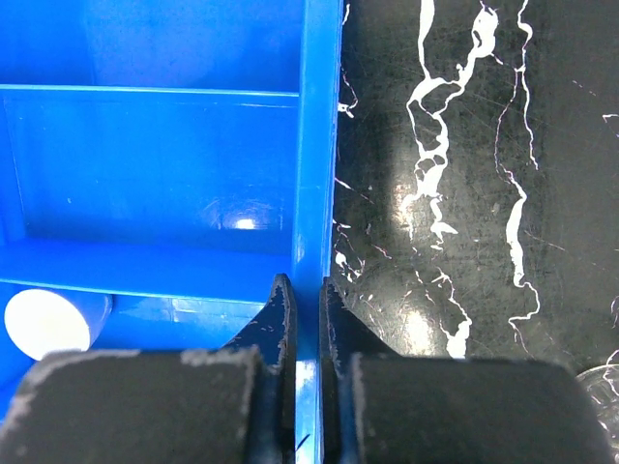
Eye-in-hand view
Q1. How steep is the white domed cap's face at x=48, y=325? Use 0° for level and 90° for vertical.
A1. 6°

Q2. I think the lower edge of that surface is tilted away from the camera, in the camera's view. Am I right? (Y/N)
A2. Y

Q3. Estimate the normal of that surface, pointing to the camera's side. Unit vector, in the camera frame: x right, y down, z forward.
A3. [-0.04, 0.29, -0.95]

